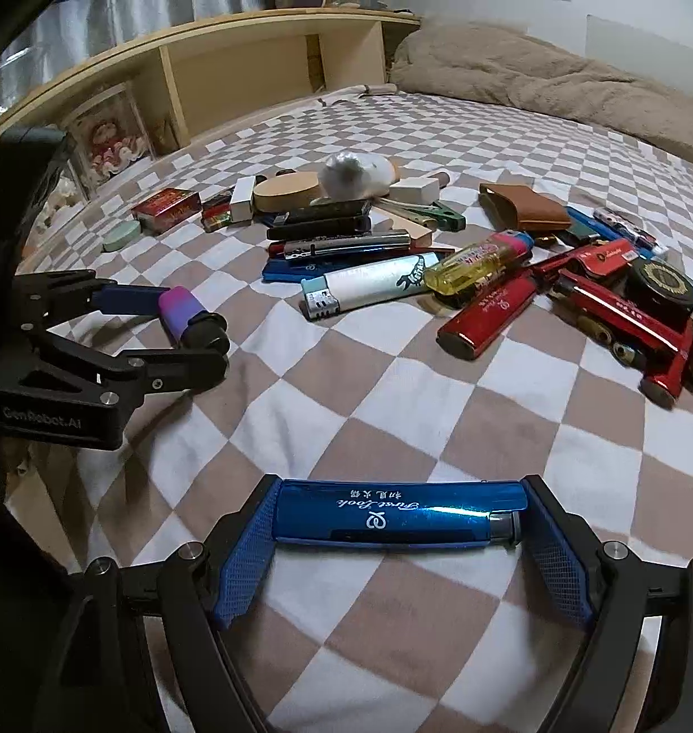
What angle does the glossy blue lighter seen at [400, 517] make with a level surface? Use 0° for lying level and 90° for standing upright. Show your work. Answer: Ends: right [528, 512]; left [273, 511]
Axis, left to right (right, down, forward): (0.99, 0.00, -0.16)
Up: (-0.16, -0.65, -0.74)
Result: 2°.
